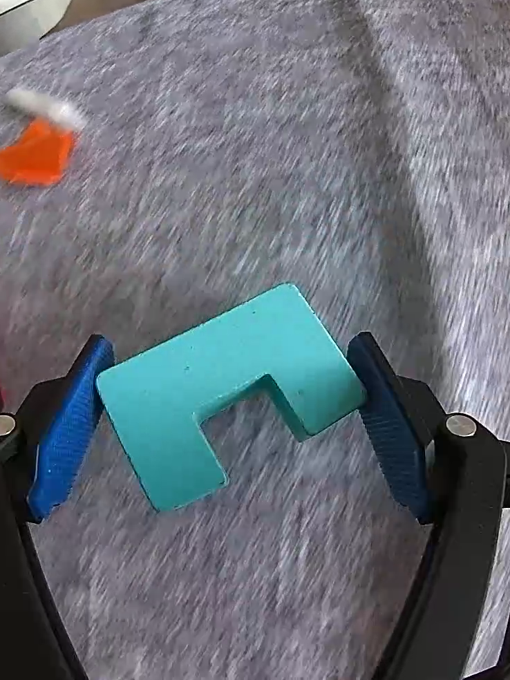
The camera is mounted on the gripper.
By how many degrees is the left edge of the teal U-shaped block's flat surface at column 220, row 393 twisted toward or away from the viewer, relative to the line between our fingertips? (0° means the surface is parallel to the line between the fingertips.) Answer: 2 deg away
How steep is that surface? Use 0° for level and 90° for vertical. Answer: 14 deg
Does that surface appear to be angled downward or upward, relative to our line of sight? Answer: up
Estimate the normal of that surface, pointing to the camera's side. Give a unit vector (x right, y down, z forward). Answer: x=0.03, y=-0.32, z=-0.95
